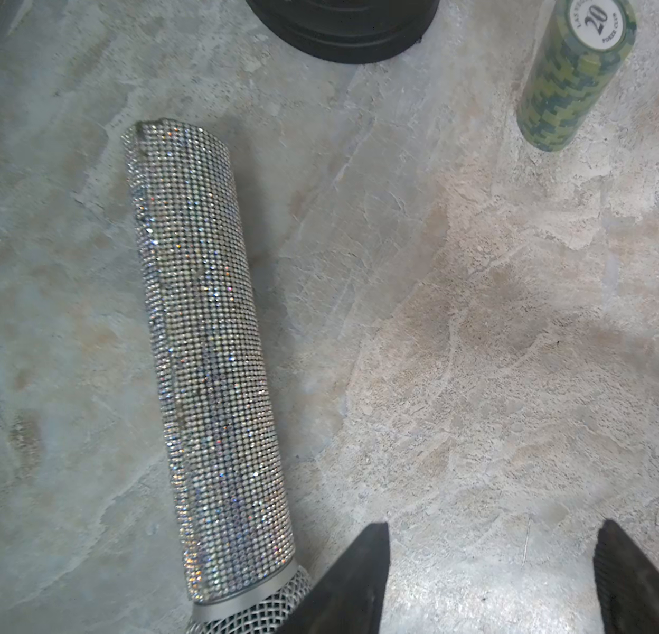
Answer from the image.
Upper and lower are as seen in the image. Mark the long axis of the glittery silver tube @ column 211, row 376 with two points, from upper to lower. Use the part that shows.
column 172, row 120 and column 251, row 629
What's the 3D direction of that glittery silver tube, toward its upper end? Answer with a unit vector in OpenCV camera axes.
(-0.16, -0.97, 0.20)
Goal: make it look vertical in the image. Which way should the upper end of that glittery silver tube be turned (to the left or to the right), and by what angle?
Turn it to the right by 9°
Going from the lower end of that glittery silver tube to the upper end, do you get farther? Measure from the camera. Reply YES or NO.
YES
